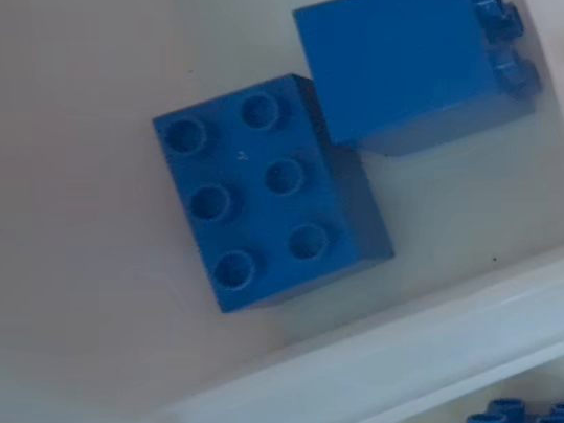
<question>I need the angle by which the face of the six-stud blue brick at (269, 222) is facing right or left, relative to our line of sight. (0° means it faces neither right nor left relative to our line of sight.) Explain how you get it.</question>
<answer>Normal (right, down, forward): [-0.49, -0.02, -0.87]
Result: 30° left.</answer>
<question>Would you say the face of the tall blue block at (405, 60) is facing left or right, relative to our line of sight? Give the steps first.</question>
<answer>Normal (right, down, forward): [-0.50, -0.01, -0.86]
Result: Left.</answer>
